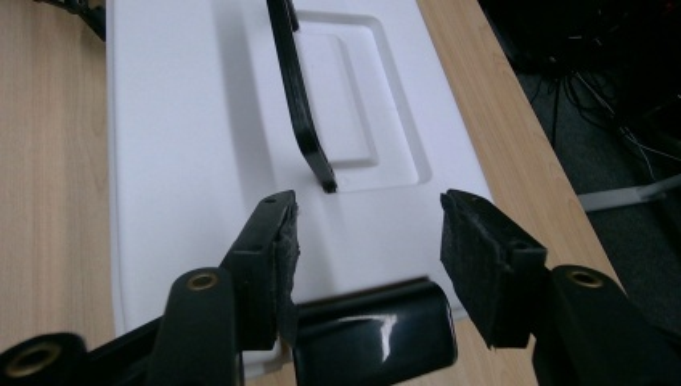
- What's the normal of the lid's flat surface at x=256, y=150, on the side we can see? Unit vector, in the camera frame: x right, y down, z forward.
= (0.29, -0.37, -0.88)
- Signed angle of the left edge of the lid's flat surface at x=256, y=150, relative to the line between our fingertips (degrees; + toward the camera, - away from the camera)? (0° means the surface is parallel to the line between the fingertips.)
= 16
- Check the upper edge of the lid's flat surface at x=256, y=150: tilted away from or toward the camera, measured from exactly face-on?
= Away from the camera.
